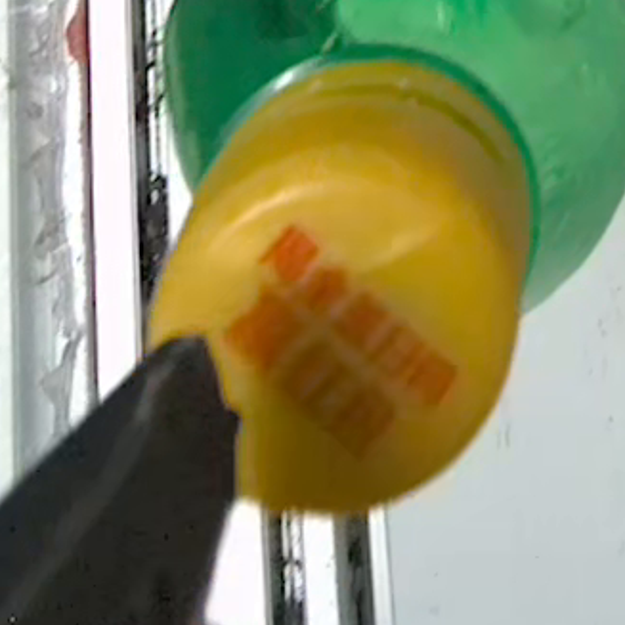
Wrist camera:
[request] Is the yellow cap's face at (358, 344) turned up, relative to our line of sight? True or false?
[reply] False.
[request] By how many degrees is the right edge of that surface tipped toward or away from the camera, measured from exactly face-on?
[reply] Toward by 7 deg.
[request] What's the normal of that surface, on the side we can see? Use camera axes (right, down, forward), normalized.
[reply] (-0.13, 0.50, -0.85)
